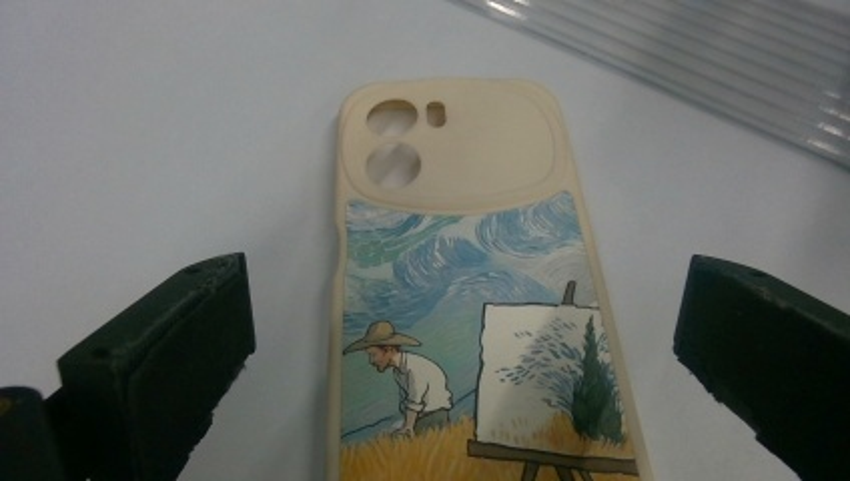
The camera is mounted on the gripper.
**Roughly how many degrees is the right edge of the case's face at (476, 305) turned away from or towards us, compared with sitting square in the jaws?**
Away from us by 1°

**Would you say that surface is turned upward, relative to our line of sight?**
Yes

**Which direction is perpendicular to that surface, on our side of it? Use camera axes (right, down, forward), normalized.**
(0.01, -0.46, -0.89)

